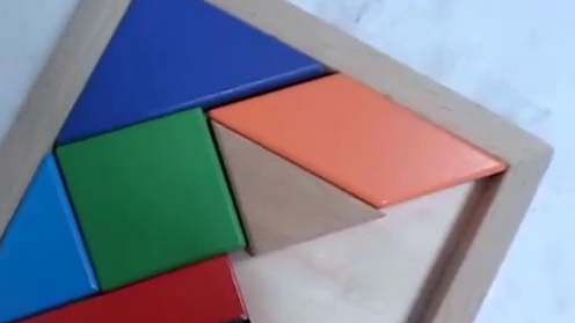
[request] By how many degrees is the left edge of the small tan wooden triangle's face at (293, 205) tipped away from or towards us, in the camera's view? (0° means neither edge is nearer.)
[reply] towards us by 13 degrees
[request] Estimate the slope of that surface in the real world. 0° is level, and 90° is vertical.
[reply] 6 degrees
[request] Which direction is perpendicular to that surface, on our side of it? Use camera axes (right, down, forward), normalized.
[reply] x=0.21, y=-0.16, z=-0.96
